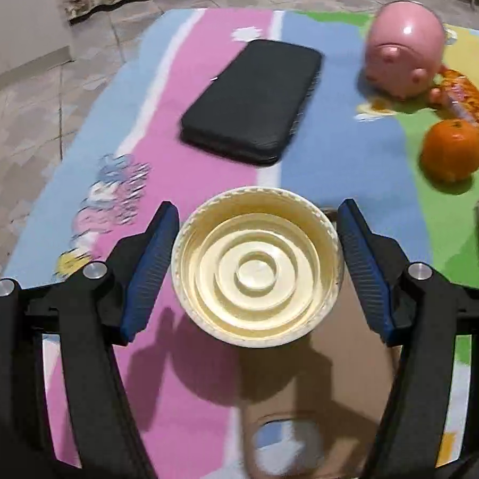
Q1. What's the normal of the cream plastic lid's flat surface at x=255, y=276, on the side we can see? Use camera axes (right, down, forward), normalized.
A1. [-0.06, -0.29, -0.95]

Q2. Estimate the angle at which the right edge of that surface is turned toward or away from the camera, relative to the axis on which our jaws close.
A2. 2 degrees toward

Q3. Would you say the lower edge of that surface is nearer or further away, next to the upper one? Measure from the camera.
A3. nearer

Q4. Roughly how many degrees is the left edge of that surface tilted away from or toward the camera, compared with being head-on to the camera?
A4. 1 degree away

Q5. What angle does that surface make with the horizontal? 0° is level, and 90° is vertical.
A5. 12 degrees

